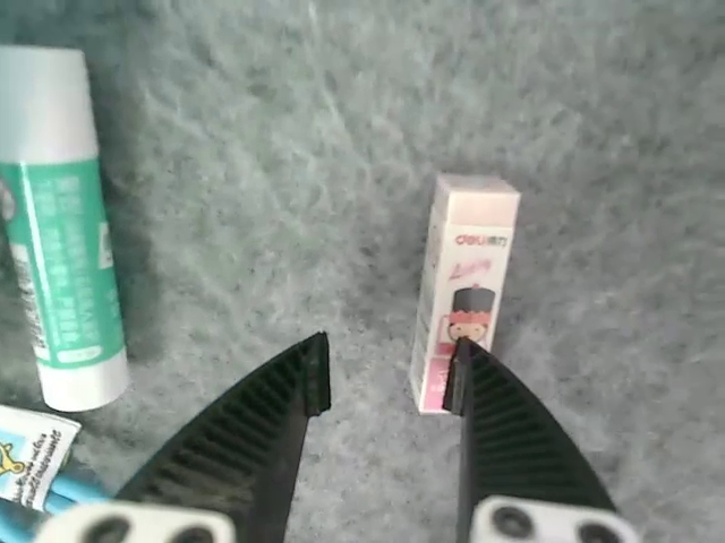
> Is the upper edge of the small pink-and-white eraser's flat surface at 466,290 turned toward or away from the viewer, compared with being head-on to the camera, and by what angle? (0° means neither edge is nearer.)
Toward by 26°.
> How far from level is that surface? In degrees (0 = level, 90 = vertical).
3°.
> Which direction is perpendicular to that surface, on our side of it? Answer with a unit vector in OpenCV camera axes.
[0.01, 0.40, -0.92]
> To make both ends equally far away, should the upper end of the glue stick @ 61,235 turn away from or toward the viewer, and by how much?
Turn it away from the viewer by 21°.
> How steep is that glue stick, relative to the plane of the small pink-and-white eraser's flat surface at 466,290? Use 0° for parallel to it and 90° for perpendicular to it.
0°.
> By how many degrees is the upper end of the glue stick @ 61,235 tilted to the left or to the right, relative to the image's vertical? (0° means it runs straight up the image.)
Left by 8°.
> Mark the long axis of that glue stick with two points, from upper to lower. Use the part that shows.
36,46 and 86,410
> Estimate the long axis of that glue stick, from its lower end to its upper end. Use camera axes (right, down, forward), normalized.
[0.09, -0.92, -0.39]
